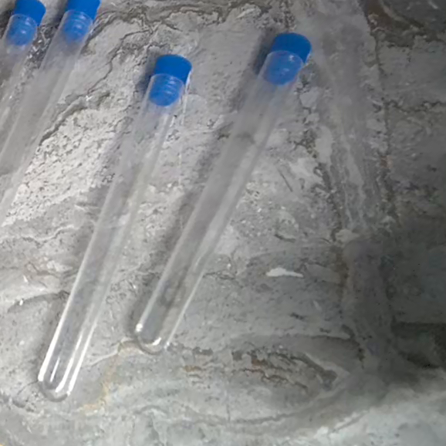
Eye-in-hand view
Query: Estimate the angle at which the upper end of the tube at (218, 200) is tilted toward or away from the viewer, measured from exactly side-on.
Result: 25 degrees away.
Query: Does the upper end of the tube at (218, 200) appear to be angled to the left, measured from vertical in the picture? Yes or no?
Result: No.
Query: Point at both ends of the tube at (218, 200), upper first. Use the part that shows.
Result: (299, 34) and (145, 350)
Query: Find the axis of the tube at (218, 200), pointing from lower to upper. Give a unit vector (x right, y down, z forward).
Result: x=0.39, y=-0.84, z=0.37
